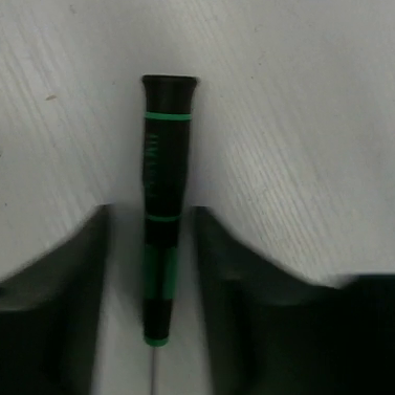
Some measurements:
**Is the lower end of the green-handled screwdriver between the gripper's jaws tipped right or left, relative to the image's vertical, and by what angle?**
left by 3 degrees

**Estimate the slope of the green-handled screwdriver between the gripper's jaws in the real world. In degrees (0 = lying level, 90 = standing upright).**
3 degrees

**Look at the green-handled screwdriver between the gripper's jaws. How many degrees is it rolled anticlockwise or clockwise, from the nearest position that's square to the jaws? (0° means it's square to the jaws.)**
clockwise by 4 degrees

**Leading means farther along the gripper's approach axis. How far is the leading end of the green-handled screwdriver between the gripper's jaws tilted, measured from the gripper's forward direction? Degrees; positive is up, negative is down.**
52

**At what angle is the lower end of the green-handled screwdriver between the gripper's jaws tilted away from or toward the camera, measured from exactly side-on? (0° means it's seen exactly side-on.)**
away by 20 degrees

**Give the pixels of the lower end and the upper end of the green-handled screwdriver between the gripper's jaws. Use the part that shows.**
(x=156, y=346) and (x=169, y=75)

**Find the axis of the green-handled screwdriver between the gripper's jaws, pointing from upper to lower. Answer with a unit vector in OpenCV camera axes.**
(-0.07, 0.96, 0.29)

